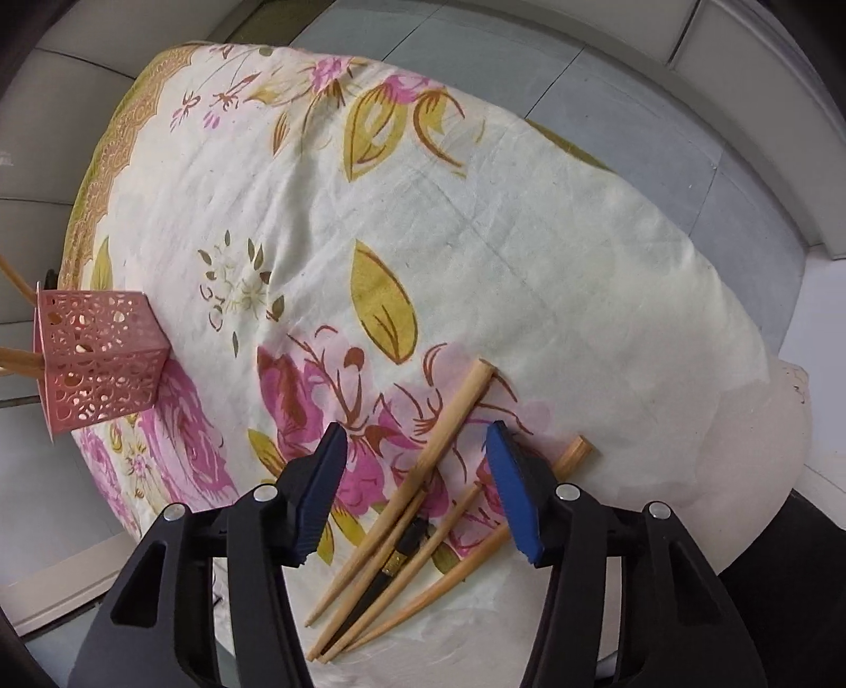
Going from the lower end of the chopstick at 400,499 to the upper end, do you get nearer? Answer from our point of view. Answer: yes
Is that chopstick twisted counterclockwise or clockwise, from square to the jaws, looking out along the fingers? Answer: clockwise
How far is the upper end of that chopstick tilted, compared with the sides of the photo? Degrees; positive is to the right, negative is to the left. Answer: 34
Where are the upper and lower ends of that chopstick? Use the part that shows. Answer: 486,362 and 306,626
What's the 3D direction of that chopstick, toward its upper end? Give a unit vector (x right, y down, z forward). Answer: (0.47, -0.87, -0.17)
